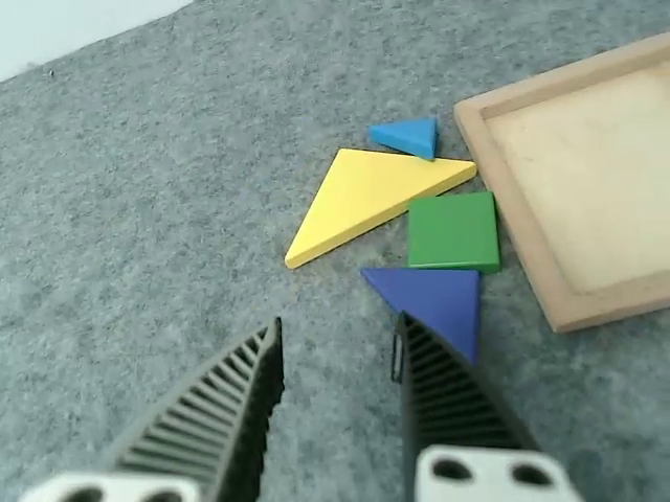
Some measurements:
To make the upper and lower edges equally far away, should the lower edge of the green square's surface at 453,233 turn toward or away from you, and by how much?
Turn it 32 degrees away from me.
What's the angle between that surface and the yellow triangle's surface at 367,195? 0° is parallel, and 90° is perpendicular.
2 degrees.
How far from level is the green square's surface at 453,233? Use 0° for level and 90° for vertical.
1 degree.
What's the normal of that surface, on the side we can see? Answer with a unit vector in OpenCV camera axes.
(-0.29, -0.50, -0.81)
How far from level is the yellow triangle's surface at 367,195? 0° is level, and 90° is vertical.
3 degrees.
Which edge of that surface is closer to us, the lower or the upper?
Lower.
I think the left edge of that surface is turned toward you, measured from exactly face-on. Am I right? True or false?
False.
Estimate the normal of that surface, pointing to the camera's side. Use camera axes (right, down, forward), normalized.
(-0.26, -0.51, -0.82)
